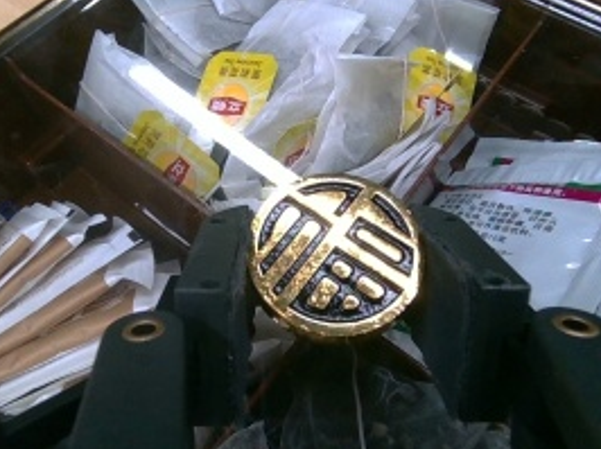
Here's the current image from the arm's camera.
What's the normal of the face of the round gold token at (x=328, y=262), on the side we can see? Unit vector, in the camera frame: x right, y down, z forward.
(-0.04, -0.43, -0.90)
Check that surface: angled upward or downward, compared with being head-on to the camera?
upward
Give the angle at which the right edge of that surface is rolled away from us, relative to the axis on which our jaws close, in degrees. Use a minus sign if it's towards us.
-4
